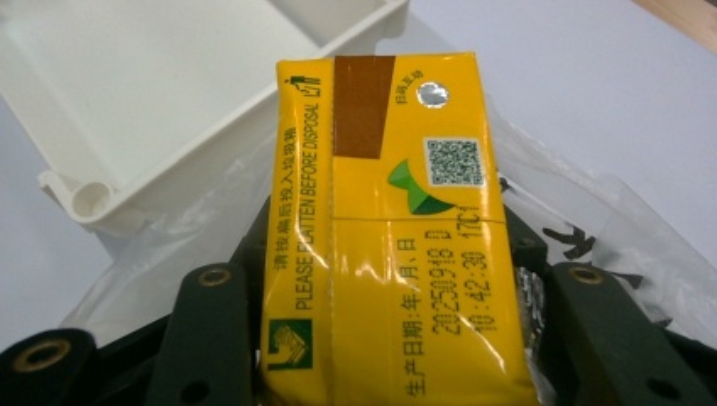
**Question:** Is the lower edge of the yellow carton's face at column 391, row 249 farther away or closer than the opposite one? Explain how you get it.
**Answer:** Normal (right, down, forward): (-0.06, -0.36, -0.93)
Result: Closer.

